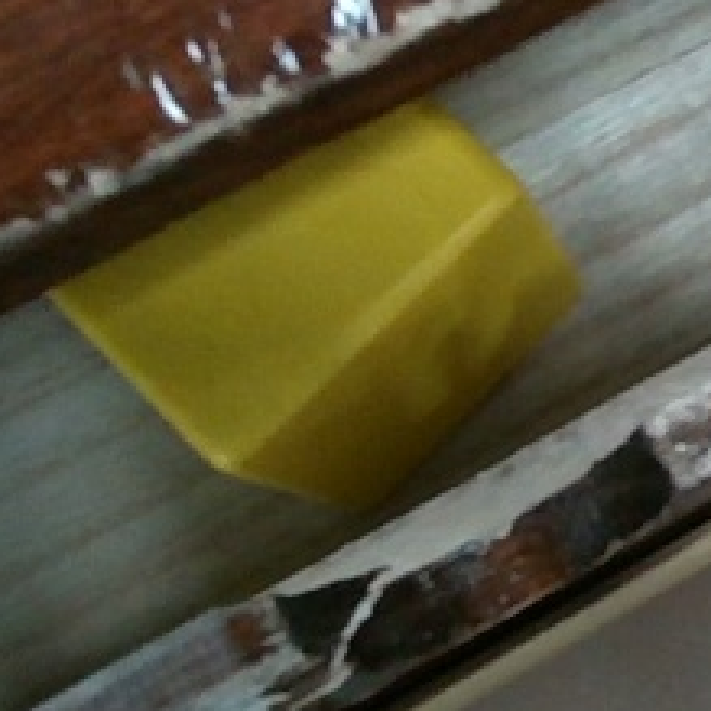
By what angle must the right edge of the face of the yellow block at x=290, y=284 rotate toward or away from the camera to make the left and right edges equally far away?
turn it 11 degrees away from the camera
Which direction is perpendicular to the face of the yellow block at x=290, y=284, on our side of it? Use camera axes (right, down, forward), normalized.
(-0.15, 0.02, -0.99)
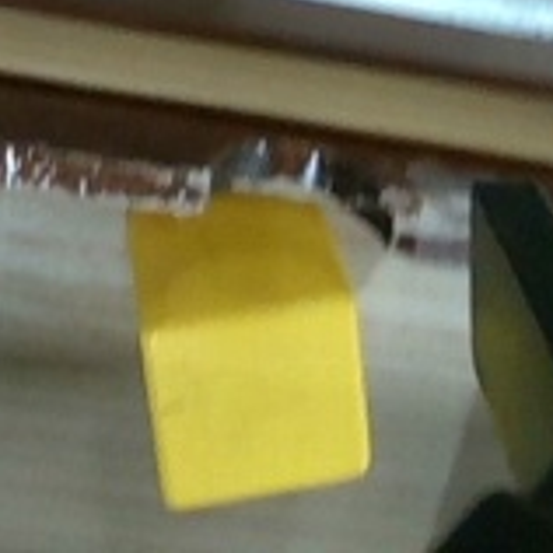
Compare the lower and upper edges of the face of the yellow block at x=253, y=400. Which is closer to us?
the upper edge
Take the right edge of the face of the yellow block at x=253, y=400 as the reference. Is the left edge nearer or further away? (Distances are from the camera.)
nearer
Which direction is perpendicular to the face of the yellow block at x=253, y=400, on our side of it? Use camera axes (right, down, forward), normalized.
(0.18, 0.54, -0.82)
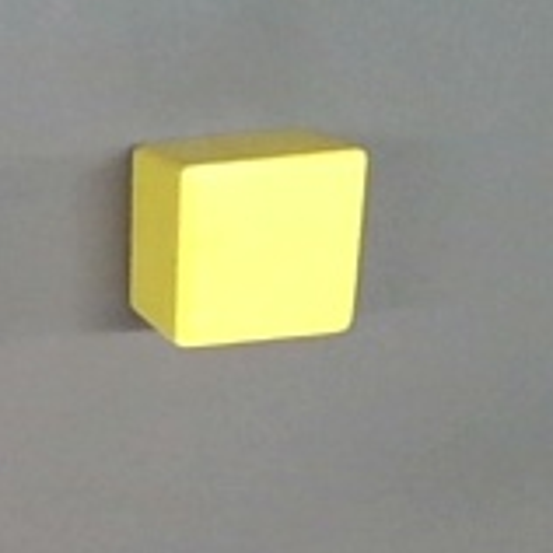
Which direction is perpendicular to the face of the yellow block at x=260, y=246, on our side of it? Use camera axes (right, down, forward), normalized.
(0.34, 0.17, -0.93)
